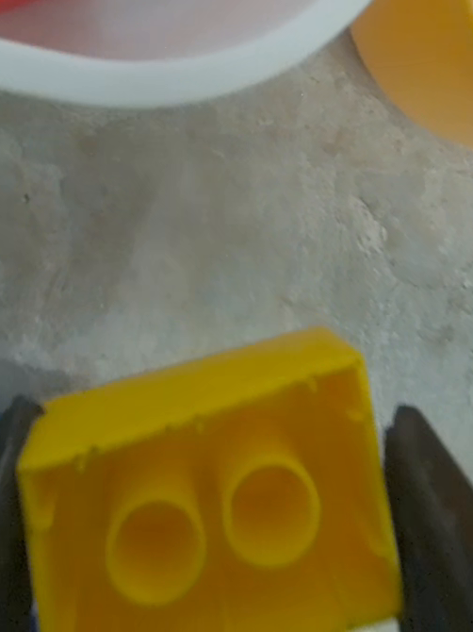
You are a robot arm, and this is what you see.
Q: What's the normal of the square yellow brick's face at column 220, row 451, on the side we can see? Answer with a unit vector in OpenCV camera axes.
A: x=0.19, y=0.16, z=-0.97
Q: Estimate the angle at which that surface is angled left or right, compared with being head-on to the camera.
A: 10 deg right
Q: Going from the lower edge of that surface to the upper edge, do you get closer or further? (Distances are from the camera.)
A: Closer
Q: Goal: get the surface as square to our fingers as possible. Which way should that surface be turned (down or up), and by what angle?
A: Turn it 36 deg down
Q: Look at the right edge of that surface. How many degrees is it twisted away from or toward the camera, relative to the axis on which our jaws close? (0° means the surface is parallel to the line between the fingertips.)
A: 8 deg away from the camera
